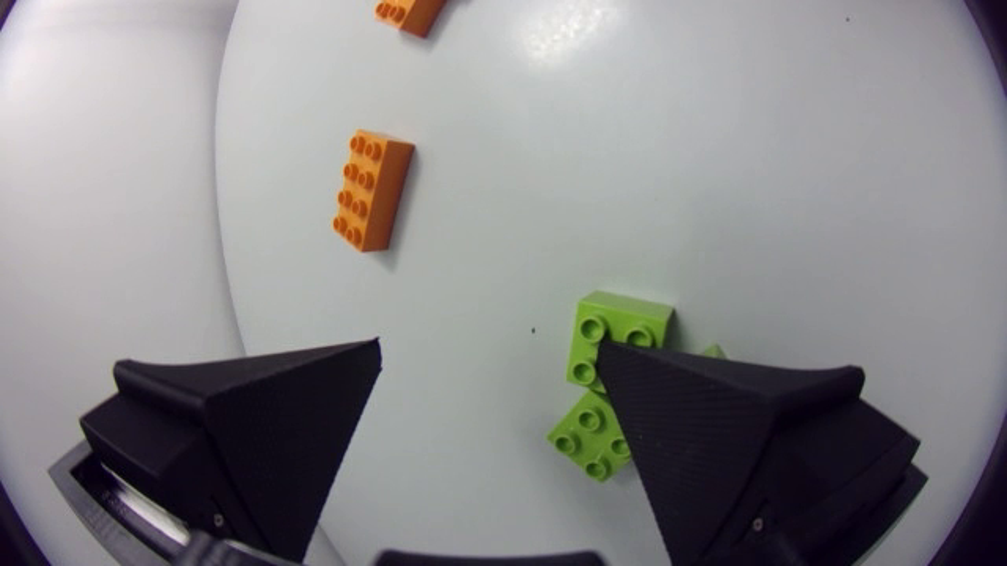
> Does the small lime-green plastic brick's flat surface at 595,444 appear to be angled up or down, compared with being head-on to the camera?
down
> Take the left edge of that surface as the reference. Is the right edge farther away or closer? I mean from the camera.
closer
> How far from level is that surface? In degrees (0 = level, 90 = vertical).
2 deg
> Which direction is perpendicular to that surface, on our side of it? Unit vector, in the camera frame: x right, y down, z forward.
x=-0.55, y=0.12, z=-0.83
